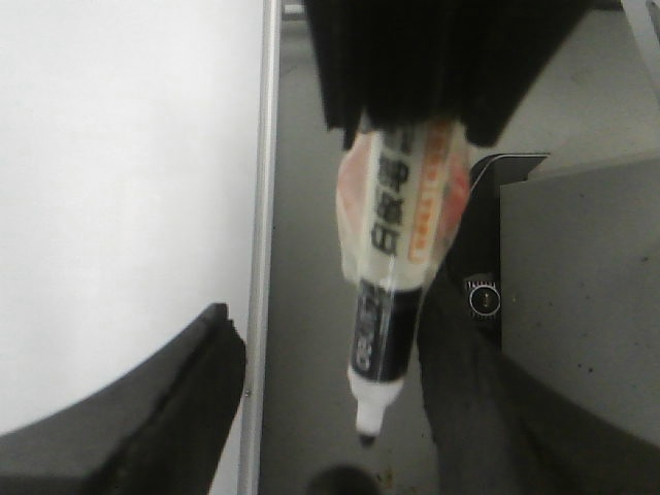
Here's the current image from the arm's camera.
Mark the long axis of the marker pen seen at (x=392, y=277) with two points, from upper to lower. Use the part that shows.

(x=416, y=119) and (x=368, y=444)

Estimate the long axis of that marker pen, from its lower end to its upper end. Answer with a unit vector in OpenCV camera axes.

(0.06, -0.85, -0.53)

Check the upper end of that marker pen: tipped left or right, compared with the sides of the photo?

Right

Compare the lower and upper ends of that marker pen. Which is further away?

The lower end

